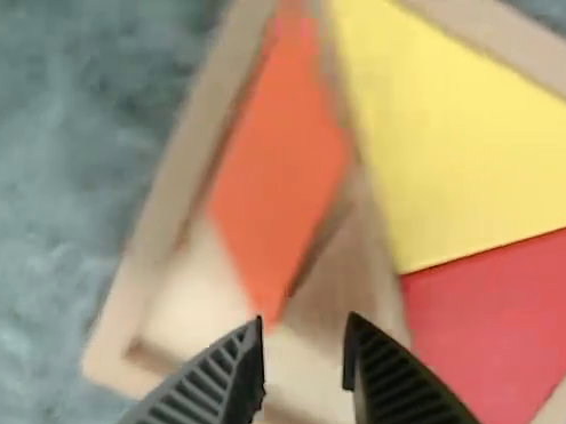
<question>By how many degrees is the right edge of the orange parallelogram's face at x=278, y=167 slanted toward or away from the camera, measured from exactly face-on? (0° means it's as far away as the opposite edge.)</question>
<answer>Toward by 7°.</answer>
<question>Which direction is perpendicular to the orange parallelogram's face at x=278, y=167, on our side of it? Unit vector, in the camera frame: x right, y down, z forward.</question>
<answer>x=-0.10, y=0.20, z=-0.97</answer>
